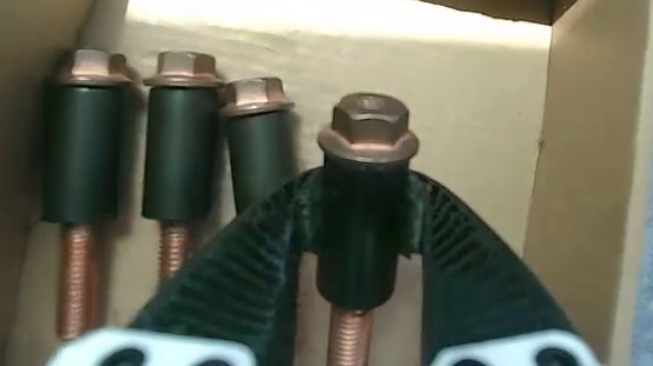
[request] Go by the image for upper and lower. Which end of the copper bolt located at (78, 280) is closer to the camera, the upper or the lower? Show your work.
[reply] Ends: lower (74, 338); upper (82, 224)
Axis, upper to lower (right, down, forward): (-0.06, 0.98, 0.17)
Result: upper
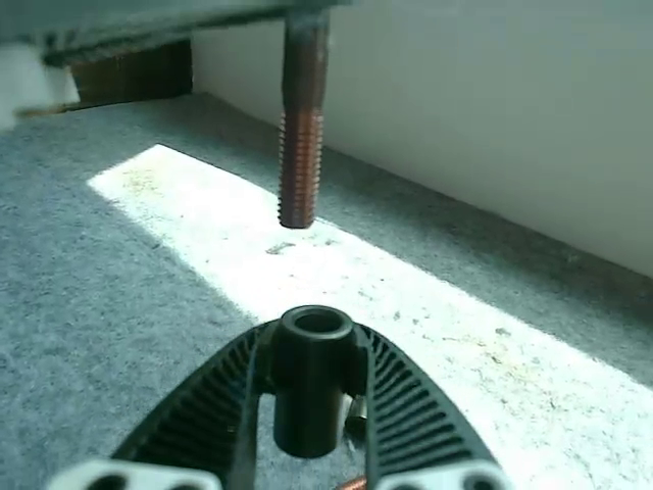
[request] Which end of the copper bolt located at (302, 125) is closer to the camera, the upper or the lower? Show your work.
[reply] Ends: lower (296, 228); upper (309, 10)
Axis, upper to lower (right, down, forward): (-0.08, 0.85, 0.52)
Result: upper
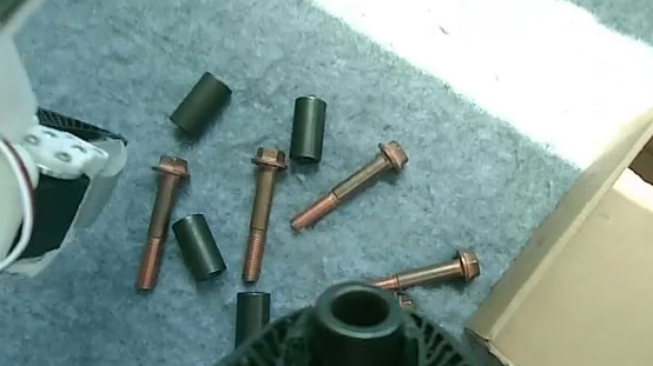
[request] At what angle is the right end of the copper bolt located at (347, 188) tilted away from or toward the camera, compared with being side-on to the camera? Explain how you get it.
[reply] Ends: right (402, 148); left (293, 228)
Axis, left to right (right, down, forward): (0.80, -0.60, -0.05)
Result: toward by 1 degree
